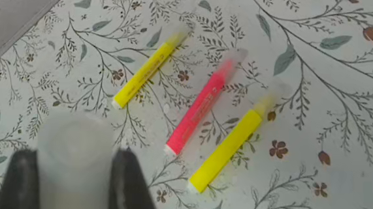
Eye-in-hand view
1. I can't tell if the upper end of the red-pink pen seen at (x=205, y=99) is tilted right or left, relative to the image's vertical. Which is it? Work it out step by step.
Ends: upper (x=240, y=46); lower (x=169, y=153)
Result: right
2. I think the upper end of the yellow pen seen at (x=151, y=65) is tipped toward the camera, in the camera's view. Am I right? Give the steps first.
Ends: upper (x=187, y=26); lower (x=115, y=105)
Axis, lower to upper (right, down, forward): [0.68, -0.72, 0.17]
Result: nope
